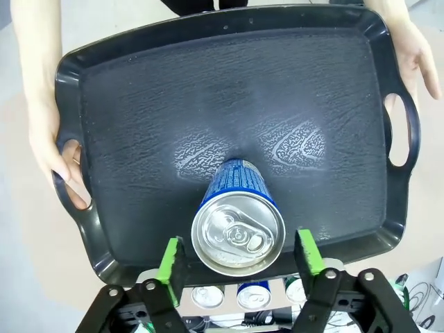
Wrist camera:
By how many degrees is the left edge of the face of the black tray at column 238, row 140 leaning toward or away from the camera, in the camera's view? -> 0 deg
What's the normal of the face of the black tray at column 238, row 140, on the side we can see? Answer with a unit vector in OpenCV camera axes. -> (-0.06, 0.21, -0.98)
